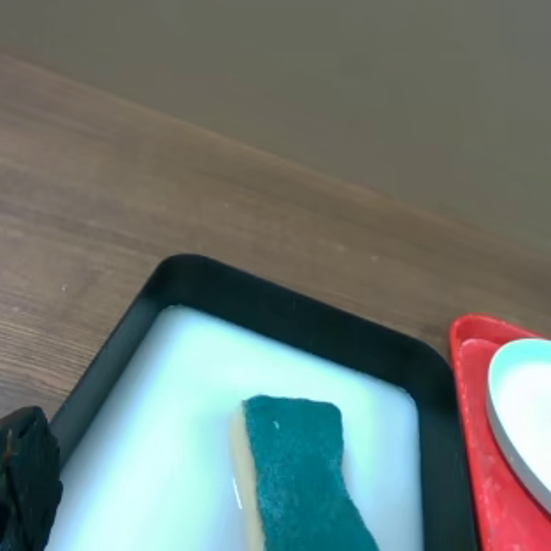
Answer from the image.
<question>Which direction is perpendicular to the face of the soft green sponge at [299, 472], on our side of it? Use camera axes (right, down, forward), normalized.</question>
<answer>[0.34, -0.77, -0.55]</answer>
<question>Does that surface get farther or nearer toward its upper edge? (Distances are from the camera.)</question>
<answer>farther</answer>
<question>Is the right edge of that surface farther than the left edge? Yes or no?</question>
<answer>yes</answer>
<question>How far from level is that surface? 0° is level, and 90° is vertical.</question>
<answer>1°</answer>
